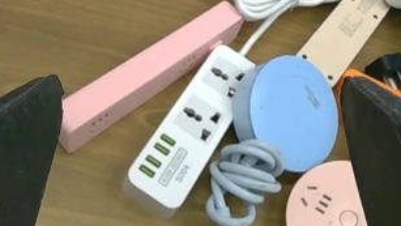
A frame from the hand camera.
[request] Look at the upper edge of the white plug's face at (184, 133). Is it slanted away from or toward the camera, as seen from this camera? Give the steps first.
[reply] Normal (right, down, forward): (0.24, -0.41, -0.88)
Result: away
